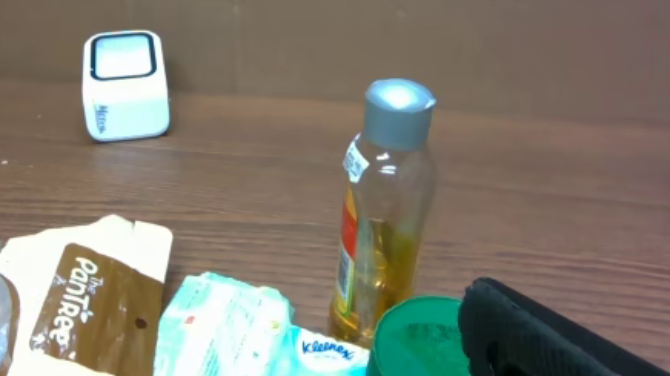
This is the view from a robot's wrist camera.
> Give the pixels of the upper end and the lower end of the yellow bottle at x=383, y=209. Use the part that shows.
x=400, y=79 and x=365, y=346
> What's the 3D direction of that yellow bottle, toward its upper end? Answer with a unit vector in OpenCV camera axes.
(0.09, -0.87, -0.49)
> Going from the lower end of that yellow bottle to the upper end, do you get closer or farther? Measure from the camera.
Closer
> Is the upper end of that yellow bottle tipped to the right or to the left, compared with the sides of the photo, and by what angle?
Right by 7°
